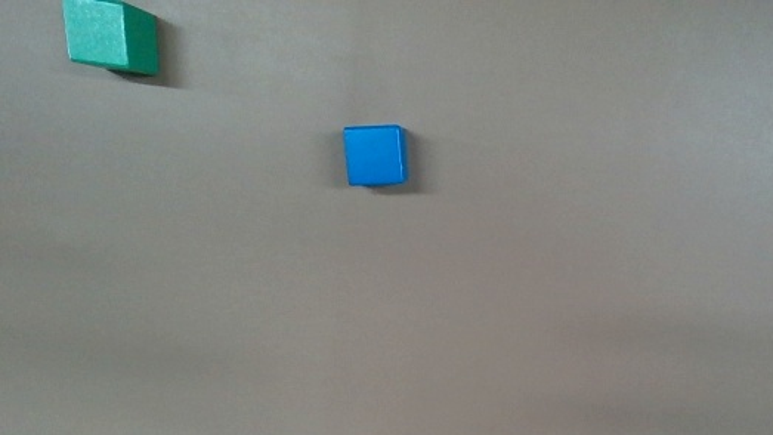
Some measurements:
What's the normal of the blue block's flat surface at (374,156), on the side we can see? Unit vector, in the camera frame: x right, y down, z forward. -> x=-0.15, y=0.14, z=-0.98
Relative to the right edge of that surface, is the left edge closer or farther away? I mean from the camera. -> Farther away
